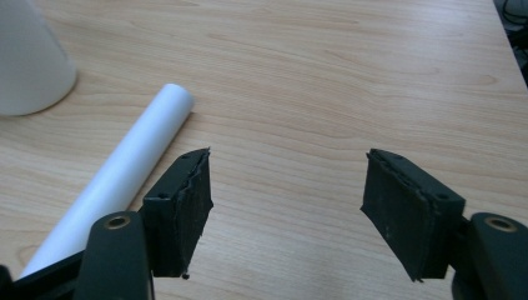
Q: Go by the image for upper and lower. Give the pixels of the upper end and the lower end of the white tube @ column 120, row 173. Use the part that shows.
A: column 186, row 91 and column 33, row 281
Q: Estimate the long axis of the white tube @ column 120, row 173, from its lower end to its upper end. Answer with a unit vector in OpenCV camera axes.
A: x=0.38, y=-0.77, z=0.52
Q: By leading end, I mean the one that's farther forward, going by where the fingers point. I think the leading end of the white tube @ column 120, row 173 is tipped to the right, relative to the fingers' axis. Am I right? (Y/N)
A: Y
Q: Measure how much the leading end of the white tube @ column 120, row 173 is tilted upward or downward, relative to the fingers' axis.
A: 38° up
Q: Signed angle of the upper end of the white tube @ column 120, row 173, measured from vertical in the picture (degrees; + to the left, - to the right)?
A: -39
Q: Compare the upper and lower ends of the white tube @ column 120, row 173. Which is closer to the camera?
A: Lower
